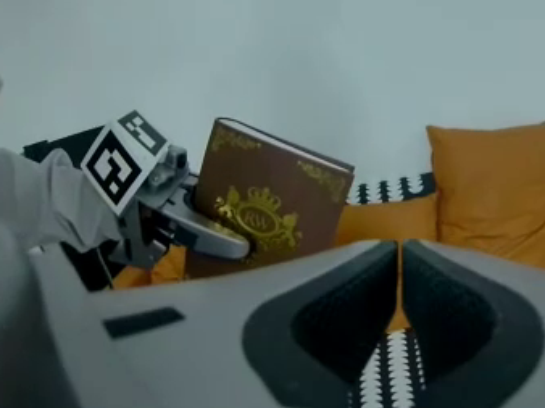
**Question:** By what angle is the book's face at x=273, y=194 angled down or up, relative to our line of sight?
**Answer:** down by 20 degrees

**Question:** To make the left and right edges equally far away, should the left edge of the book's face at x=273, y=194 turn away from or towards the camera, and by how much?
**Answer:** turn it towards the camera by 22 degrees

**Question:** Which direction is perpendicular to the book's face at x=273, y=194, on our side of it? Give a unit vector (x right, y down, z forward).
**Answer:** x=-0.36, y=0.36, z=-0.86

